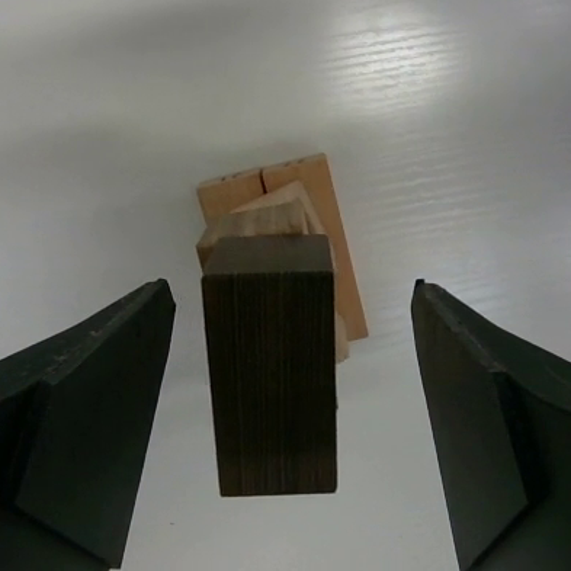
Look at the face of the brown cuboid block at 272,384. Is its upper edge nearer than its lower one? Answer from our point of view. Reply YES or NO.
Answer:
YES
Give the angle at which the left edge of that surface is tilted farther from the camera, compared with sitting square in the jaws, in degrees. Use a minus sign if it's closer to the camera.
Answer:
-1
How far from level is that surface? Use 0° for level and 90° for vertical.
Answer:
0 deg.
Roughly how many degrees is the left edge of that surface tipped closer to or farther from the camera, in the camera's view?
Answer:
3 deg farther from the camera.
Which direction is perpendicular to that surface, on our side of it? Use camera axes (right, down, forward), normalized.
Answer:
(-0.03, 0.37, -0.93)
